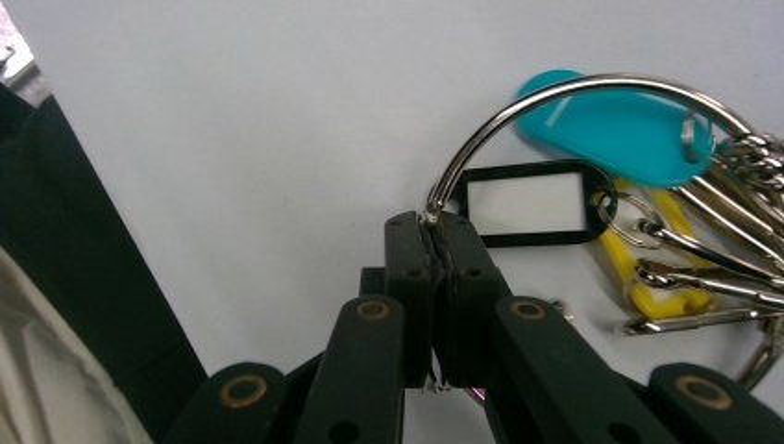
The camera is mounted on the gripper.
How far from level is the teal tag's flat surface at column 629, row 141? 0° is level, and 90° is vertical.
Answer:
4°.
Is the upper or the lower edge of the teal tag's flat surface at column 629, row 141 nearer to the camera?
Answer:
Lower.
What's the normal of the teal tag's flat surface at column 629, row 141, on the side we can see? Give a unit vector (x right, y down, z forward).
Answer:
(-0.22, -0.16, -0.96)
